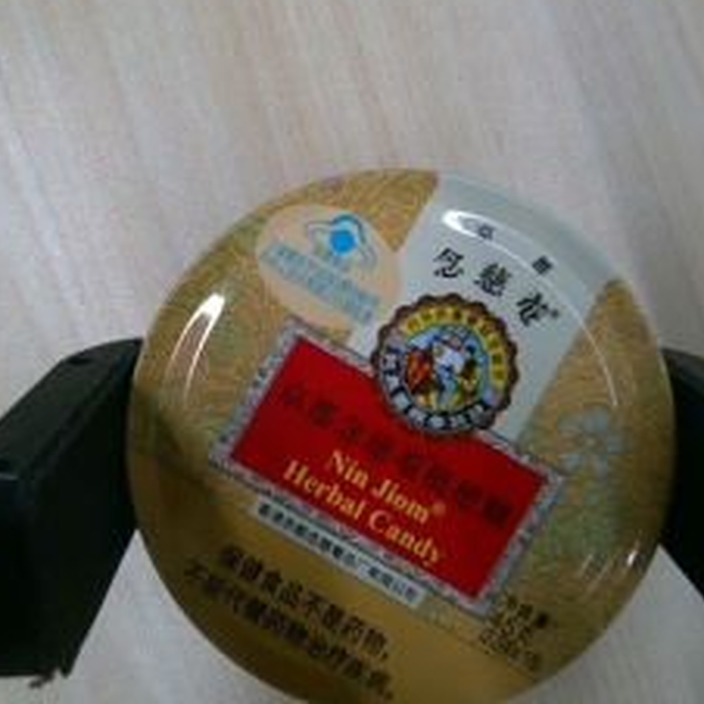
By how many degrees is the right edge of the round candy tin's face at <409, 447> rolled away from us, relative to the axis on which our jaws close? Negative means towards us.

-1

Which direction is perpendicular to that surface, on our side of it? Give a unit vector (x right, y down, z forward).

x=0.03, y=0.03, z=-1.00

